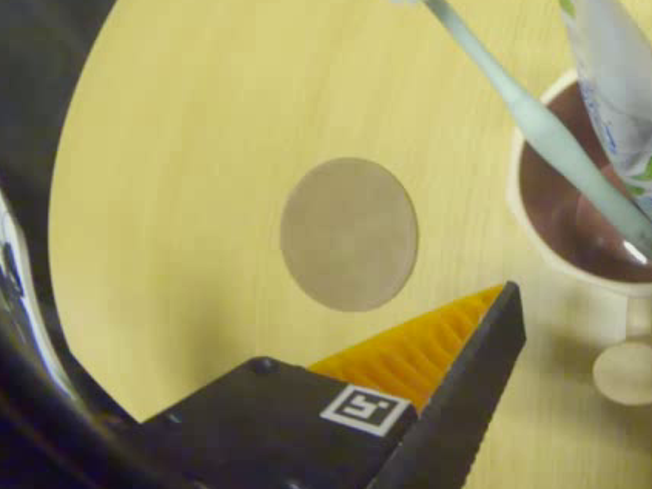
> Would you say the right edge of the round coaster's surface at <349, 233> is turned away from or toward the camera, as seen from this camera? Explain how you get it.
Normal (right, down, forward): x=-0.60, y=-0.09, z=-0.80
Result: toward
